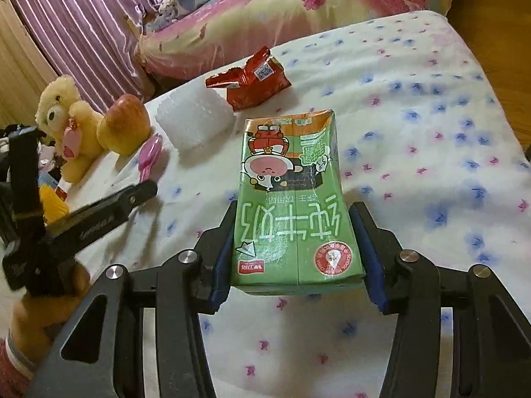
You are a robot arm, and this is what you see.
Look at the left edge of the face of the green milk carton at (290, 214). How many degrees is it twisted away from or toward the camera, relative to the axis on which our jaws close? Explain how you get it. Normal (right, down, forward): (-0.23, -0.48, -0.85)
Line between the fingertips: (0.99, 0.02, -0.11)
Result: 8° away from the camera.
